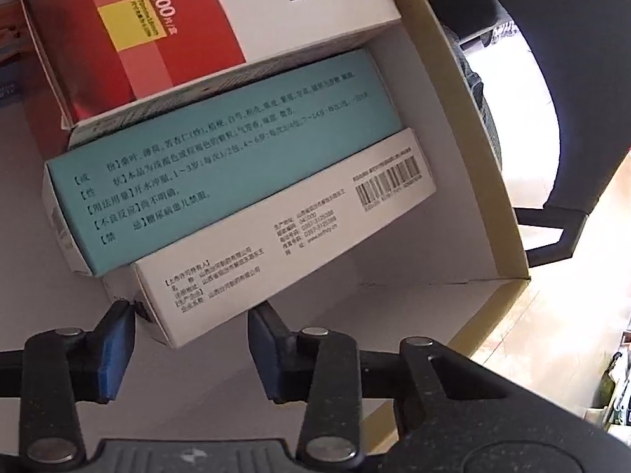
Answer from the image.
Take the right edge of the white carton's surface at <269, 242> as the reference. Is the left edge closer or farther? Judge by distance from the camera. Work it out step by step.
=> Normal (right, down, forward): [0.55, -0.07, -0.83]
Result: Closer.
